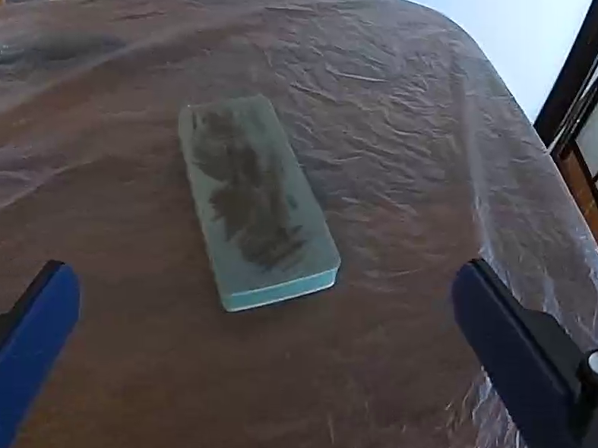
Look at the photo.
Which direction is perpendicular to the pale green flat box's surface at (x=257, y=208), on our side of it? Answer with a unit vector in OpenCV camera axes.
x=0.07, y=-0.55, z=-0.83
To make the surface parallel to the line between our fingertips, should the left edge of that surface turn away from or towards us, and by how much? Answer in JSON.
{"turn": "away", "degrees": 1}
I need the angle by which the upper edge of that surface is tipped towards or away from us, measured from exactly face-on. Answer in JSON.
{"direction": "away", "degrees": 35}
